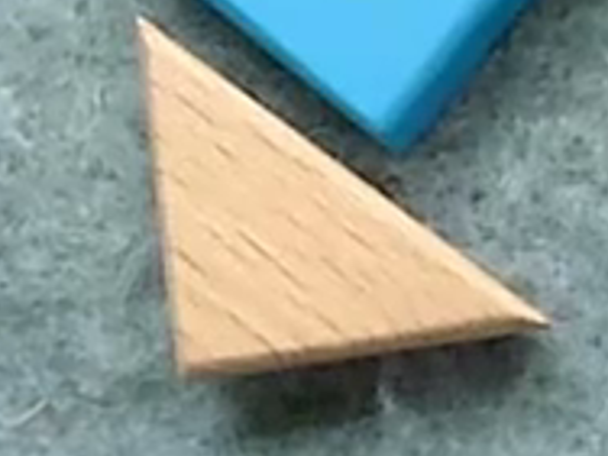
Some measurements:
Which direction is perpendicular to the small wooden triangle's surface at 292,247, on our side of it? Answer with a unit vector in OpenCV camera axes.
x=-0.26, y=-0.14, z=-0.96
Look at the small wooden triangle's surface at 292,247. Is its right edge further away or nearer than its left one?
Nearer.
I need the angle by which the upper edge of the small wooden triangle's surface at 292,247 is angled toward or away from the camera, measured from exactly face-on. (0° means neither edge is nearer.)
8 degrees away.
